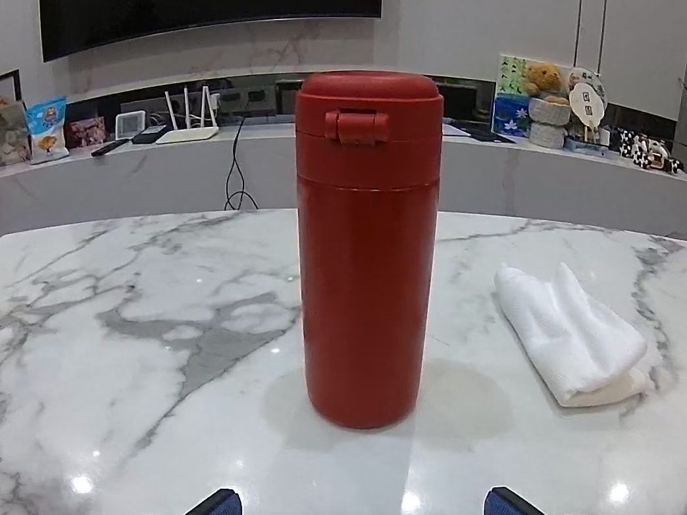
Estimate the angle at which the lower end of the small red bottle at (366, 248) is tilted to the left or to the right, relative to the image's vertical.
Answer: Left by 4 degrees.
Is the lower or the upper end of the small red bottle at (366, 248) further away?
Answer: Lower.
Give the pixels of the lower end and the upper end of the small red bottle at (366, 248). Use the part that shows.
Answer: (354, 428) and (379, 71)
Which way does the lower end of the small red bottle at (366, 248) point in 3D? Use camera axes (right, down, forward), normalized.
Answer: (-0.03, 0.90, 0.44)
